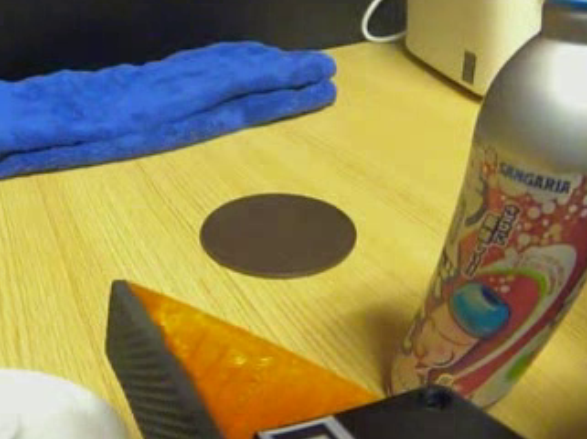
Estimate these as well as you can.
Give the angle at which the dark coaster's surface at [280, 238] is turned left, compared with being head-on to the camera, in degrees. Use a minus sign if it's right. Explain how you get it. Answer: Normal (right, down, forward): [0.07, -0.84, -0.54]
Result: -7
